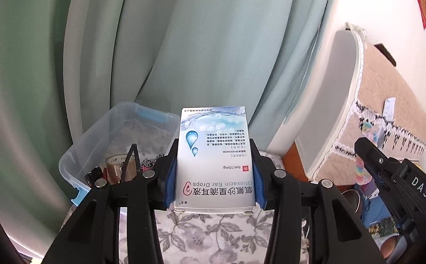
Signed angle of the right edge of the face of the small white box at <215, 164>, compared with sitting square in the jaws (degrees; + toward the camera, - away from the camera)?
4
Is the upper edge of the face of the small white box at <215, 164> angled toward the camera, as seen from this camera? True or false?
False.
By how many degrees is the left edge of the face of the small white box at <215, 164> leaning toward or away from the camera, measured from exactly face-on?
Away from the camera by 2 degrees.
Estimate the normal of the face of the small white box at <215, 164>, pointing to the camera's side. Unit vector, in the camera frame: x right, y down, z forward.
(-0.05, -0.43, -0.90)
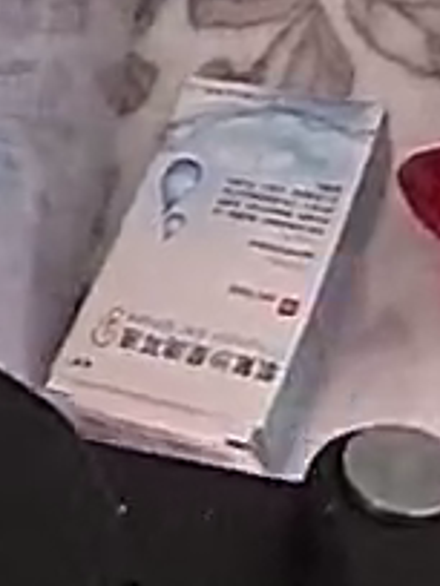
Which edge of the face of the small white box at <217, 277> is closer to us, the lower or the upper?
The lower edge.
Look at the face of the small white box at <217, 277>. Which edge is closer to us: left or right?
The right edge.
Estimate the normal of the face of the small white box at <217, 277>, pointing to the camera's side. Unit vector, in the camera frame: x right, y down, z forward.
(-0.15, -0.45, -0.88)
